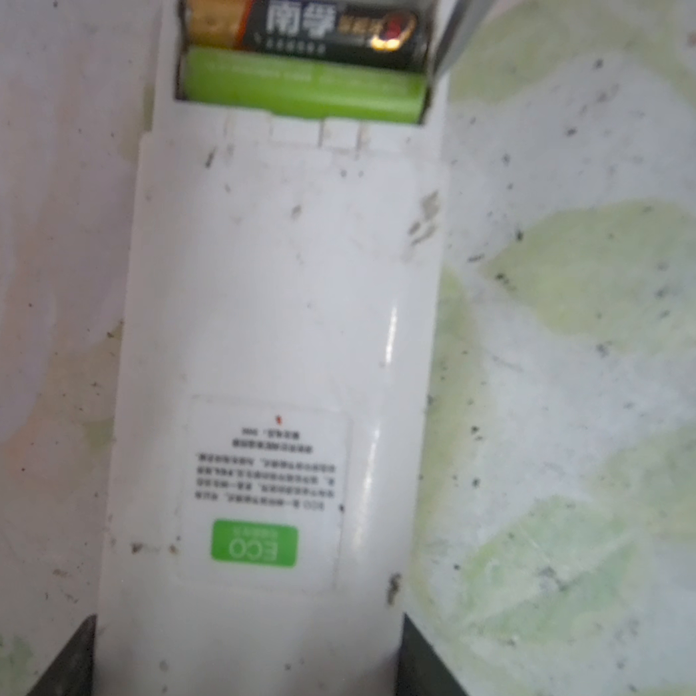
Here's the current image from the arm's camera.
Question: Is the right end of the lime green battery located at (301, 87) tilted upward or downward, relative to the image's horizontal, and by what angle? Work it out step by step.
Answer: Ends: right (424, 105); left (180, 69)
Result: Downward by 8 degrees

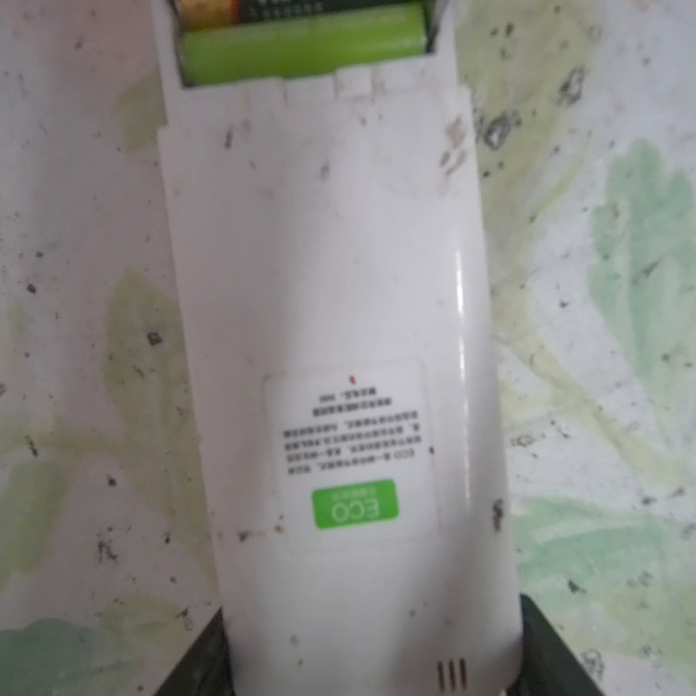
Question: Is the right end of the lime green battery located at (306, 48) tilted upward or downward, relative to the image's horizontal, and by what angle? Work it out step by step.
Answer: Ends: right (426, 37); left (182, 59)
Result: Upward by 5 degrees

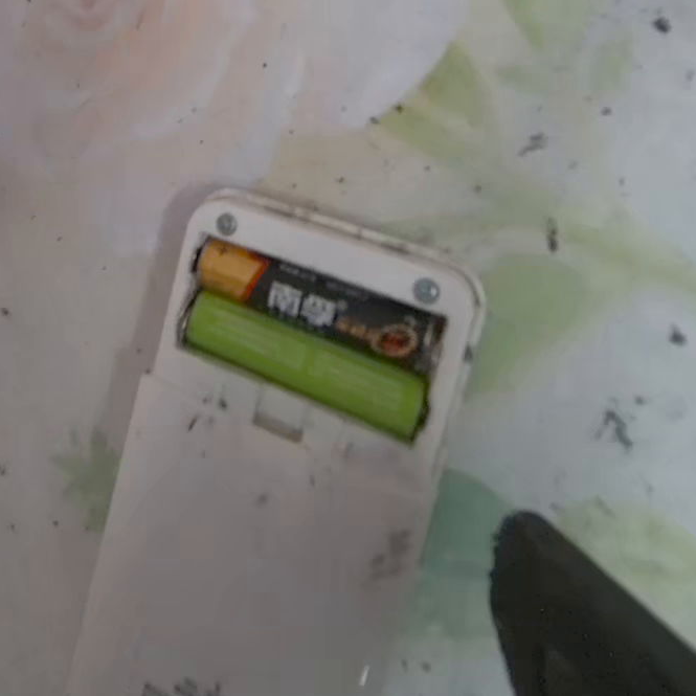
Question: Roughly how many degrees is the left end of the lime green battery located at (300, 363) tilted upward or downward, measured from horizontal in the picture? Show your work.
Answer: Ends: left (188, 313); right (423, 418)
Result: Upward by 24 degrees

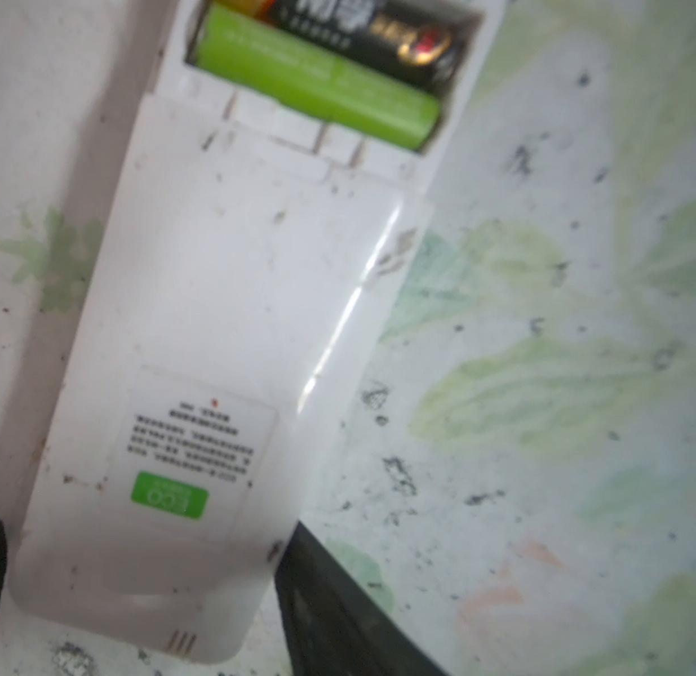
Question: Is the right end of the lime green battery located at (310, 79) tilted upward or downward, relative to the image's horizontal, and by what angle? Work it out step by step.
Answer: Ends: right (432, 130); left (199, 32)
Result: Downward by 23 degrees

